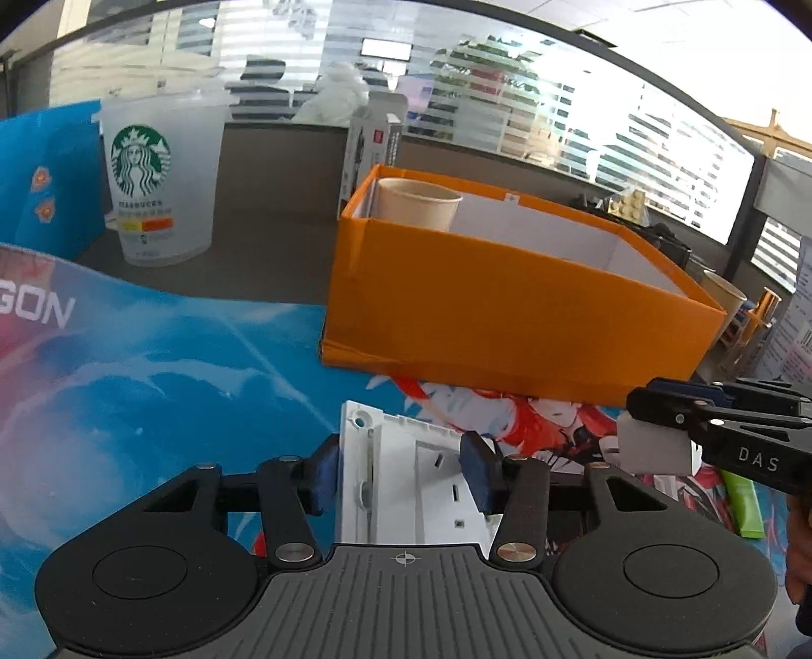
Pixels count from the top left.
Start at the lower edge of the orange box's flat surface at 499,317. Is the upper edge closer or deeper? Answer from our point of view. closer
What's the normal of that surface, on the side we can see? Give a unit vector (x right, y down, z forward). x=-0.04, y=0.54, z=-0.84
